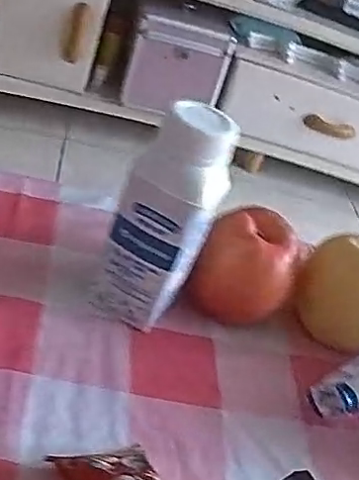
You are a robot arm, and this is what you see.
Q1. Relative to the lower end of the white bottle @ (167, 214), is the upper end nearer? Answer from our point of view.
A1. Yes

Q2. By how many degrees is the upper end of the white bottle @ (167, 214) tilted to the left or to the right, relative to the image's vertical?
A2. To the right by 22 degrees

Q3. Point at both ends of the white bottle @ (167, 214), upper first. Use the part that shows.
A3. (210, 105) and (123, 321)

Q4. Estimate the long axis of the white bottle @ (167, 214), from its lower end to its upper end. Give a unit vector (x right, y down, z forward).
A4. x=0.35, y=-0.81, z=-0.47

